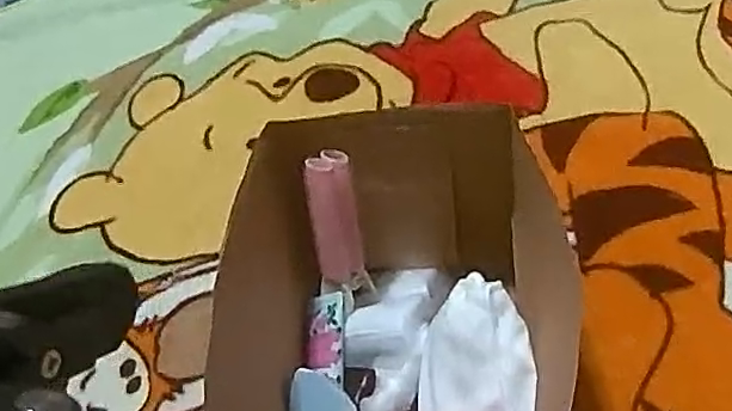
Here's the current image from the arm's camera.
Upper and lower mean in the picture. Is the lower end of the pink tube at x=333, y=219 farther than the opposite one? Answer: Yes
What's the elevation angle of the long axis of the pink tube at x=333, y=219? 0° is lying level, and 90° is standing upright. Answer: 77°
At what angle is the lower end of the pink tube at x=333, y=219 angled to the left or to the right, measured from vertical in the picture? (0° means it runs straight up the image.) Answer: 9° right
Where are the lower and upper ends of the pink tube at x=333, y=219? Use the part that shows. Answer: x=345, y=288 and x=322, y=150
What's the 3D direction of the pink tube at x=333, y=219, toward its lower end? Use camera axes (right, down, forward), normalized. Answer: (0.11, 0.83, 0.55)
